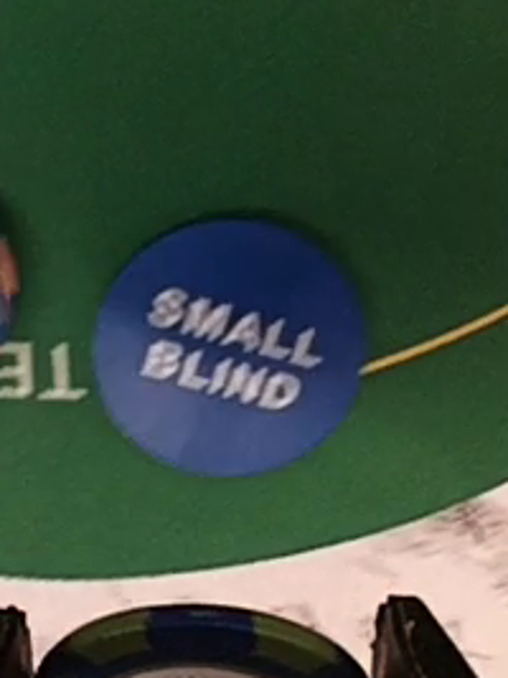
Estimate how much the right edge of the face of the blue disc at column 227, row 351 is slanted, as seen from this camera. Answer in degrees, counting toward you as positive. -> -4
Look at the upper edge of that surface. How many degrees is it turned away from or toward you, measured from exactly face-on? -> 20 deg toward
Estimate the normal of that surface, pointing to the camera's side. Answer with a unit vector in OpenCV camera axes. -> (0.09, 0.33, -0.94)
